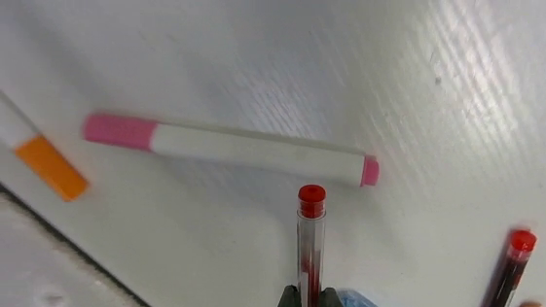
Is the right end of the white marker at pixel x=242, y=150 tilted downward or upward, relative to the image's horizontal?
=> down
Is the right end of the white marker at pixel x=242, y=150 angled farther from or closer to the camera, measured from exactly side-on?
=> closer
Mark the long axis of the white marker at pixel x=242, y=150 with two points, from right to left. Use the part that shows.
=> x=379, y=170 and x=84, y=127
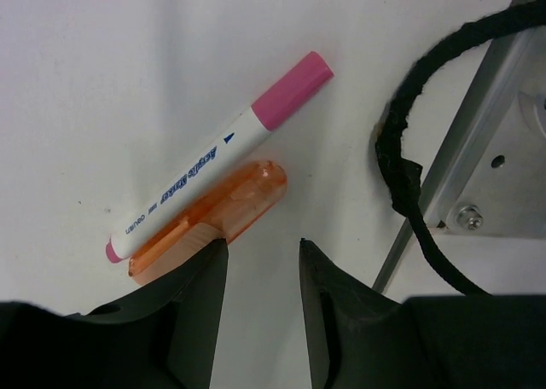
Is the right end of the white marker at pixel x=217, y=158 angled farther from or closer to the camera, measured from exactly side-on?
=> closer
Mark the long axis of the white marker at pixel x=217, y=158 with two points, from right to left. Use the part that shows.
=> x=324, y=61 and x=108, y=258
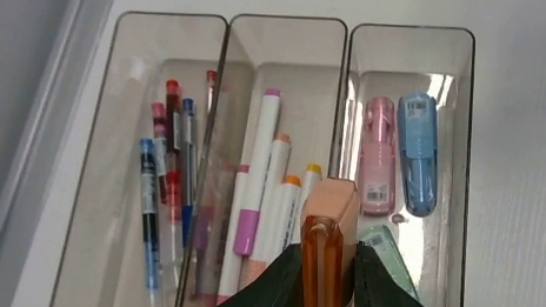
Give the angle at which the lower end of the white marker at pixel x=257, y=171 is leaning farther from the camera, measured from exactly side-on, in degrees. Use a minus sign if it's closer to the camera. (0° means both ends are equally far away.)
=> -15
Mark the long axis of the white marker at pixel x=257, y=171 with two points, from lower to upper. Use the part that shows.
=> x=242, y=255 and x=273, y=88
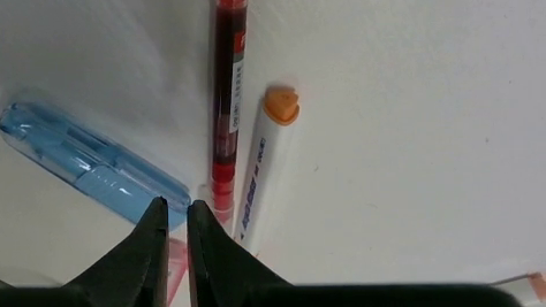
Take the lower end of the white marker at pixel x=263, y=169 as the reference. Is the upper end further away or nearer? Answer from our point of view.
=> nearer
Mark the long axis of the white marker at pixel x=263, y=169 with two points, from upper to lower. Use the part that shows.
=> x=283, y=88 and x=242, y=251
